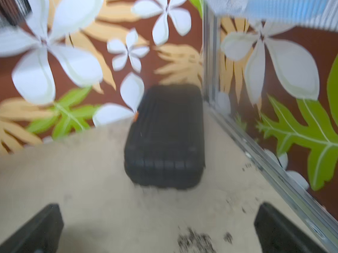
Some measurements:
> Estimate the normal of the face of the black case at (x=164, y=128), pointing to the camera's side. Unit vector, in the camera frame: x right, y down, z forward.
x=-0.11, y=-0.76, z=-0.64
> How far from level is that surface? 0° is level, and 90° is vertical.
1°
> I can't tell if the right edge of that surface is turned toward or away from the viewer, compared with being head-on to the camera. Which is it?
toward
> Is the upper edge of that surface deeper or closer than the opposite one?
deeper
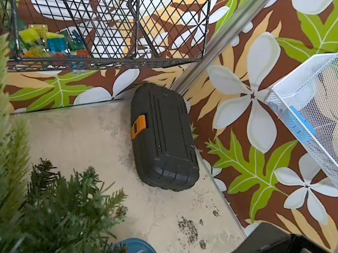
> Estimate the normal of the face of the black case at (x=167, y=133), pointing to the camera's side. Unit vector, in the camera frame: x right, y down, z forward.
x=0.55, y=-0.54, z=-0.63
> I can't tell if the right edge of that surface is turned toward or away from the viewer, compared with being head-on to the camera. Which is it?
away
